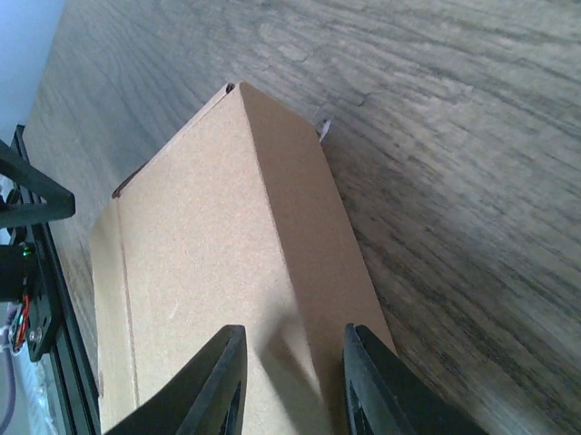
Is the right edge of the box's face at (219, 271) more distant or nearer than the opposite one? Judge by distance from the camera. nearer
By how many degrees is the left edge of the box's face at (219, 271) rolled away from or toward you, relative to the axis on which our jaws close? 39 deg away
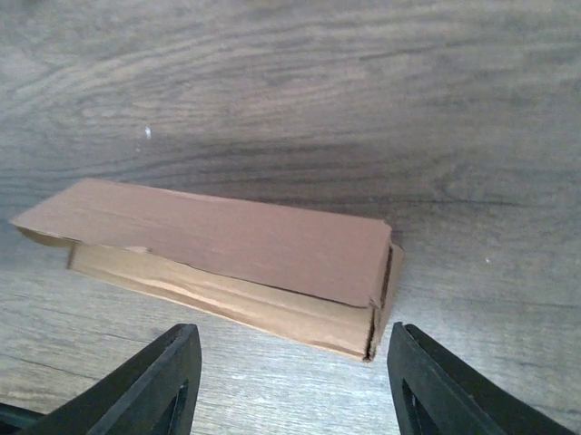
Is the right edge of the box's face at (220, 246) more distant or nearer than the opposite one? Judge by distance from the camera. nearer
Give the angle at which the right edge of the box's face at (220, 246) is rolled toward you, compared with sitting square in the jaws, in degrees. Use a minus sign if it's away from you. 5
